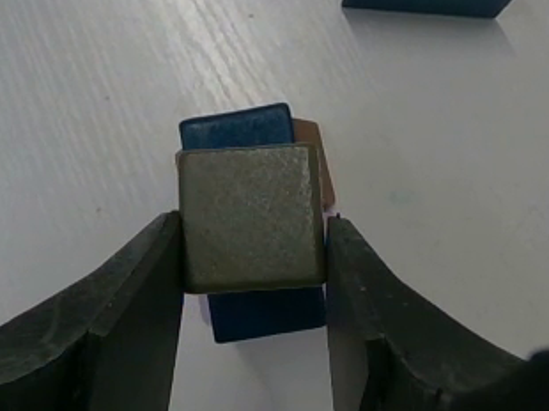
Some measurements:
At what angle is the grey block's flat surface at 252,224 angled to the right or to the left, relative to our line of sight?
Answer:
6 degrees left
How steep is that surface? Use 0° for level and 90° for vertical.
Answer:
7 degrees
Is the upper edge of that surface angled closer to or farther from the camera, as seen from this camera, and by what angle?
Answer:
6 degrees farther
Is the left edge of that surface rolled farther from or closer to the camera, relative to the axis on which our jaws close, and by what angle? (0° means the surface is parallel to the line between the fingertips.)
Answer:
3 degrees farther
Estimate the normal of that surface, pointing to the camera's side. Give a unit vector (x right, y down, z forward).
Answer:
(-0.08, -0.13, -0.99)
